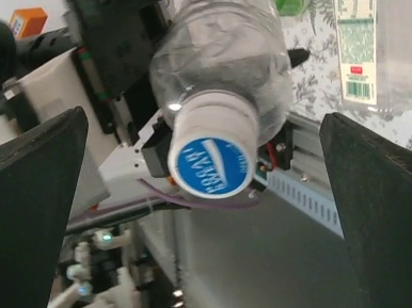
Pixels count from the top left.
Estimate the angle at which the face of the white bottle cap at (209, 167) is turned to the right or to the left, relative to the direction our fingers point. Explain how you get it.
Normal (right, down, forward): x=-0.12, y=0.62, z=-0.78
Fingers: x=0.01, y=-0.88, z=0.47
Result: left by 7 degrees
